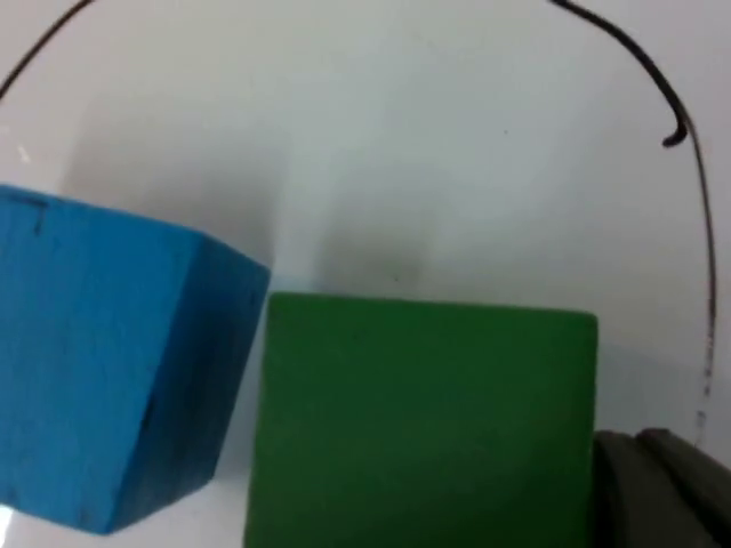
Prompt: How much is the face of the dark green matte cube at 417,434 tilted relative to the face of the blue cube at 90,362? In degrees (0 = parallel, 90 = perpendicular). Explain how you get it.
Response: Normal (right, down, forward): [-0.06, -0.27, -0.96]
Other normal: [-0.05, -0.15, -0.99]
Result: 7 deg.

